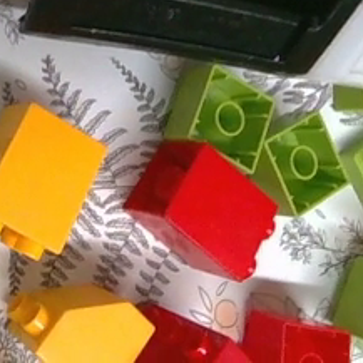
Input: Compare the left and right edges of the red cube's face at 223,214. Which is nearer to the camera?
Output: Left.
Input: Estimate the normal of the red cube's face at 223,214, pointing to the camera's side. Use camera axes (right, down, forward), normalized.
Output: x=0.52, y=0.03, z=-0.85
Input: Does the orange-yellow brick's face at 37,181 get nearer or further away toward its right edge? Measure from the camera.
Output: Further away.
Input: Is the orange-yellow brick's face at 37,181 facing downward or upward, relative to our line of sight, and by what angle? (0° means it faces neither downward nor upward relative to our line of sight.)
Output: Down by 3°.
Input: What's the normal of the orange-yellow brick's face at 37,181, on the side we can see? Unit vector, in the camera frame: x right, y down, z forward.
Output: x=0.51, y=0.03, z=-0.86
